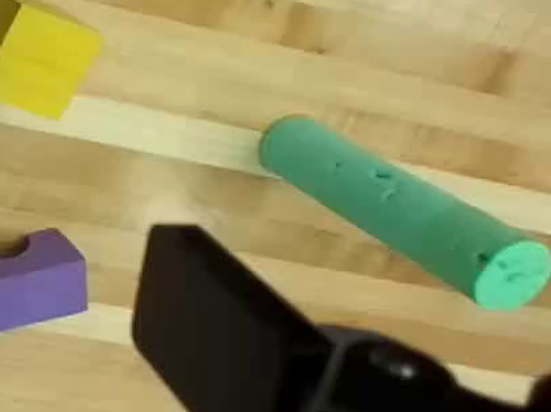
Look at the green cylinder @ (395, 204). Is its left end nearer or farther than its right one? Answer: Farther.
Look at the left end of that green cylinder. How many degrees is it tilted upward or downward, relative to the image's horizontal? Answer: Up by 32 deg.
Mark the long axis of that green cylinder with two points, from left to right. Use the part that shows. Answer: (270, 126) and (538, 293)
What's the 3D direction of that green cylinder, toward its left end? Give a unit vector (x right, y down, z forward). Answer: (-0.56, -0.47, 0.68)
